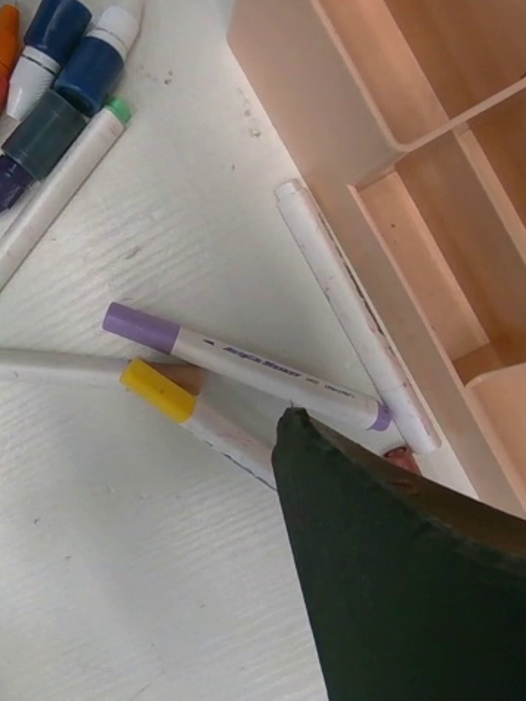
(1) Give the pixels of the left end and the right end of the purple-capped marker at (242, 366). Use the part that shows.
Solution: (106, 313) and (390, 424)
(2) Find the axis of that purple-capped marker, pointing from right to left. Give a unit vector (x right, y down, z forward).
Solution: x=-0.92, y=-0.36, z=-0.17
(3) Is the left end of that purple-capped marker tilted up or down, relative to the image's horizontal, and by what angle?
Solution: Up by 21°
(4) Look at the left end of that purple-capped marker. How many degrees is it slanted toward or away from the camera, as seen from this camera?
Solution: Toward by 9°
